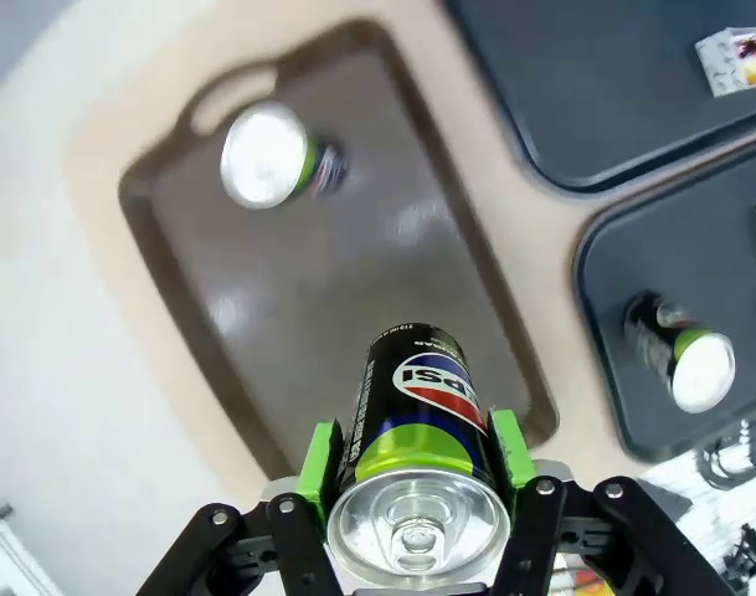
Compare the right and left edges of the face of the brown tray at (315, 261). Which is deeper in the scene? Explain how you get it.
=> Normal (right, down, forward): [-0.15, 0.26, -0.95]
Result: Left.
